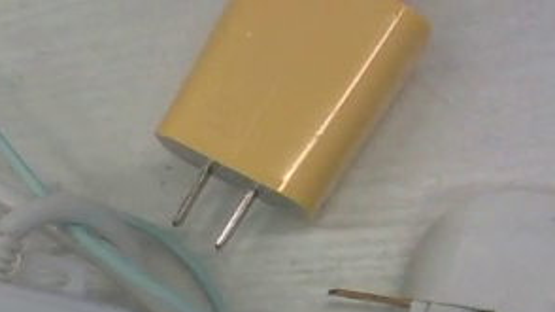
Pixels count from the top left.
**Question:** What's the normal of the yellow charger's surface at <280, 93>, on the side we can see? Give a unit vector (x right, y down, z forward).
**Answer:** (-0.09, -0.28, -0.96)

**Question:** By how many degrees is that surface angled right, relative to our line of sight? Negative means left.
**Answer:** -6

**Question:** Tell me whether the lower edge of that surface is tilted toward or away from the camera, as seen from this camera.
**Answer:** toward

